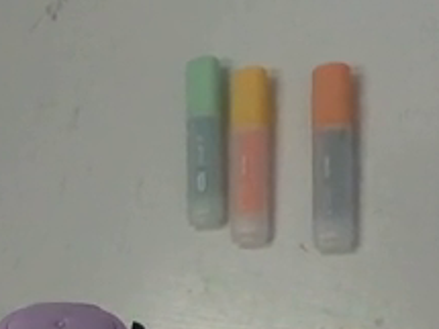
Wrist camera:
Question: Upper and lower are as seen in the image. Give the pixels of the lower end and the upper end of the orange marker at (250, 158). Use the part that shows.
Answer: (251, 246) and (249, 68)

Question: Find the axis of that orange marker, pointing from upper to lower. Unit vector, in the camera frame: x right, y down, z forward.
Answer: x=0.01, y=0.95, z=-0.32

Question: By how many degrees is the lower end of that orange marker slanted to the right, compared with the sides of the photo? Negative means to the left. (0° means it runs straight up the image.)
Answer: 1

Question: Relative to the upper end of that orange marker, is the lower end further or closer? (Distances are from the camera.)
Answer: closer

